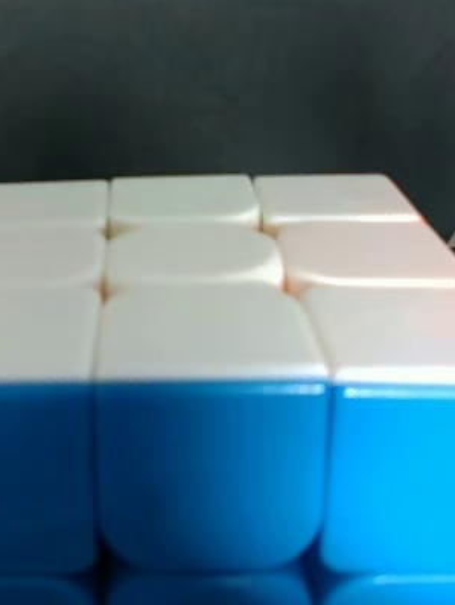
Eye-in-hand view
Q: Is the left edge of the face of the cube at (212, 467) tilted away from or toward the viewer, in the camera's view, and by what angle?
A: toward by 2 deg
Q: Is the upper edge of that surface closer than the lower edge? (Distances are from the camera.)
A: yes
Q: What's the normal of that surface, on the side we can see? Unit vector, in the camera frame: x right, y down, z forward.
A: [0.06, 0.40, -0.91]
